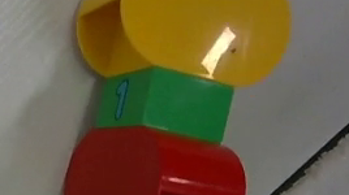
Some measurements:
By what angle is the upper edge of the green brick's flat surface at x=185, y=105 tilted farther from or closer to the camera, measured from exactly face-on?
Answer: farther by 6 degrees
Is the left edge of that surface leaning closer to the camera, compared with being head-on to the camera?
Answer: yes
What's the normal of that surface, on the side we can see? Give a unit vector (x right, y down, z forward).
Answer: [0.50, -0.10, -0.86]
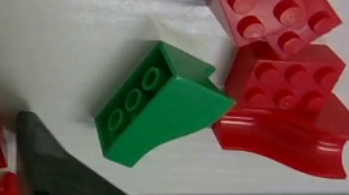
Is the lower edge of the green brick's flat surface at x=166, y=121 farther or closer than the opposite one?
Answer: farther
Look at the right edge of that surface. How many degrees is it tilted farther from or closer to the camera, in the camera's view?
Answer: farther by 17 degrees
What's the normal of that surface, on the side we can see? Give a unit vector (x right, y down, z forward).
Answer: [0.24, 0.58, -0.78]
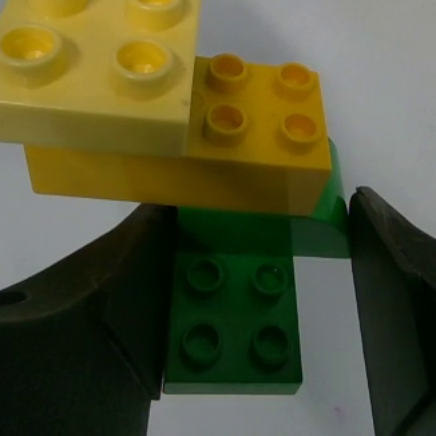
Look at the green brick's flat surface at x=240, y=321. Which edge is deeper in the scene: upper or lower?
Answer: upper
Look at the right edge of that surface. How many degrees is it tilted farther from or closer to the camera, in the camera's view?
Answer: farther by 6 degrees
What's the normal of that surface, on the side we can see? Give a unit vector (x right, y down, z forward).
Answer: [0.06, -0.45, -0.89]
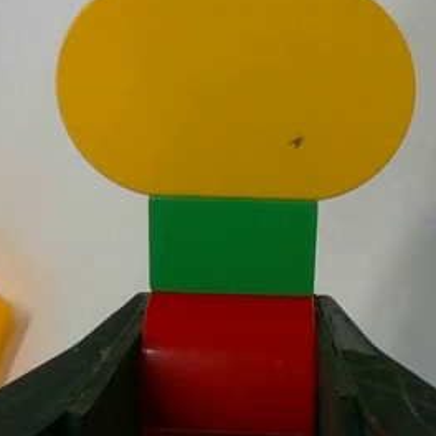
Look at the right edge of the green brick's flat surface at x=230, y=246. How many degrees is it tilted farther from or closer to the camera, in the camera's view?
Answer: closer by 5 degrees
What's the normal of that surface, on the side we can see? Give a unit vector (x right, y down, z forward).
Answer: [-0.09, 0.34, -0.93]
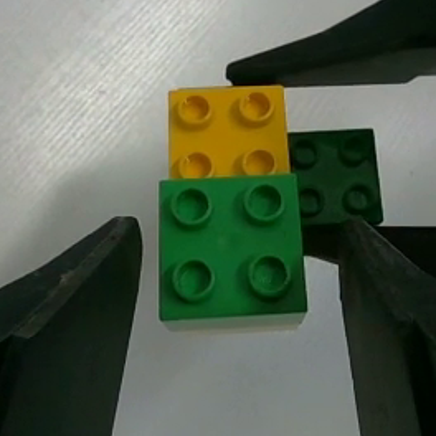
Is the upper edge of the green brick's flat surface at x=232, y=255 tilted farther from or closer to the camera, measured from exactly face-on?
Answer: farther
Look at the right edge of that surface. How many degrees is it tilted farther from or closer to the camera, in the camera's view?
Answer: farther by 1 degree
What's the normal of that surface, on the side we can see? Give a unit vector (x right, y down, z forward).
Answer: [0.00, -0.22, -0.98]
